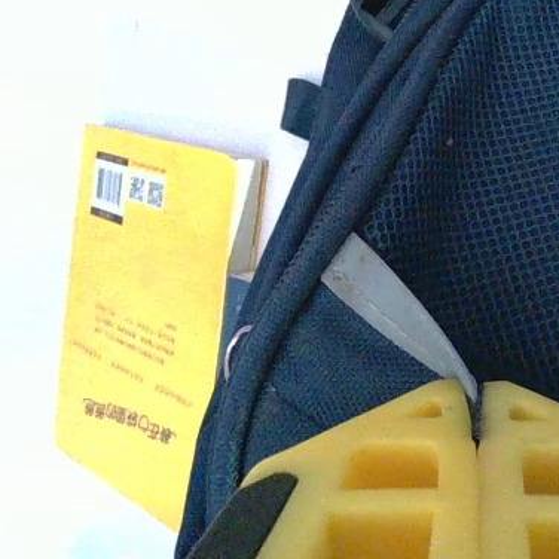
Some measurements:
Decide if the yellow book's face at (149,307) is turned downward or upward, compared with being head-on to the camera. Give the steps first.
Normal (right, down, forward): [-0.70, 0.11, -0.70]
Result: down

